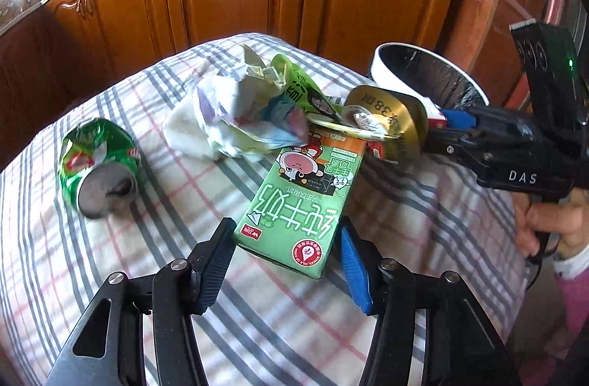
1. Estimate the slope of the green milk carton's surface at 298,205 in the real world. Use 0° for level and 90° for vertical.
8°
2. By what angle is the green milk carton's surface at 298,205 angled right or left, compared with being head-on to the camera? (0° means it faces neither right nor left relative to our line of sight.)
1° left
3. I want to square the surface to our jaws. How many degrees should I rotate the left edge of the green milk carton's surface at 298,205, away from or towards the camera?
turn it 5° towards the camera
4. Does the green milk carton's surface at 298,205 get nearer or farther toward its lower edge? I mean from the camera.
nearer
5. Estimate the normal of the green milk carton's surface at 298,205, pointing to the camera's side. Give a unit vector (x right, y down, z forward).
x=-0.04, y=-0.43, z=-0.90
